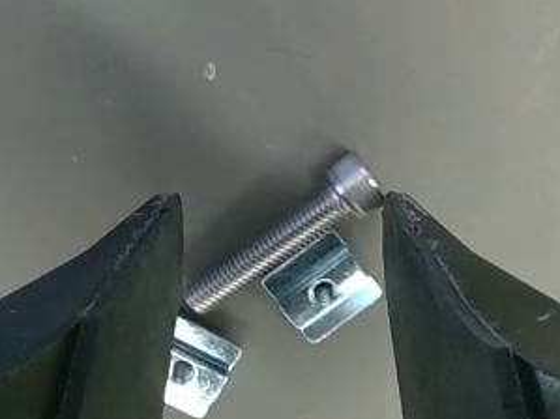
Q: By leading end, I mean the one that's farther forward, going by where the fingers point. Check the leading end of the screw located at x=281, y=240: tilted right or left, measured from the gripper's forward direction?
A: Right.
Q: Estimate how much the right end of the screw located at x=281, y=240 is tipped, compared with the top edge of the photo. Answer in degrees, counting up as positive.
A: 35
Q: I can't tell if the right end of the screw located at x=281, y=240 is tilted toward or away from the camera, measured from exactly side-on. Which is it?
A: Toward.
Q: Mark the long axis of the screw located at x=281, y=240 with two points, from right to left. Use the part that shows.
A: x=372, y=175 and x=188, y=307
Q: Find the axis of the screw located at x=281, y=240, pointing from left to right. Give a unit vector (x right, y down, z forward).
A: [0.80, -0.57, -0.15]
